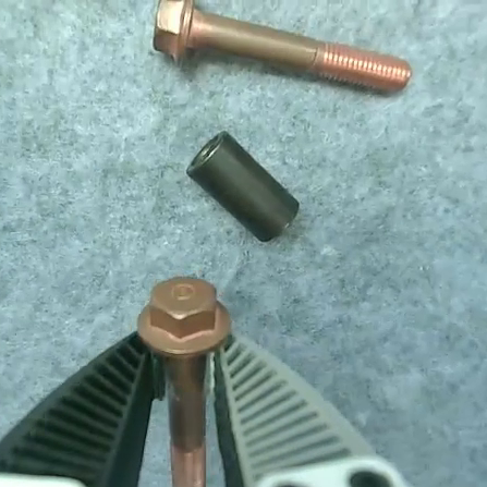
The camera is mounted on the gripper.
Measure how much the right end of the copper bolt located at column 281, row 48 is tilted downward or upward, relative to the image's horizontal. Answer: 13° downward
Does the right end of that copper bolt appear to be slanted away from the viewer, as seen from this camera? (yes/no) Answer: Yes
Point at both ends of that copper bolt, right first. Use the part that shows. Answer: column 409, row 79 and column 156, row 19
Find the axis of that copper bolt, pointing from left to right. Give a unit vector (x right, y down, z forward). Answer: (0.96, 0.18, 0.21)
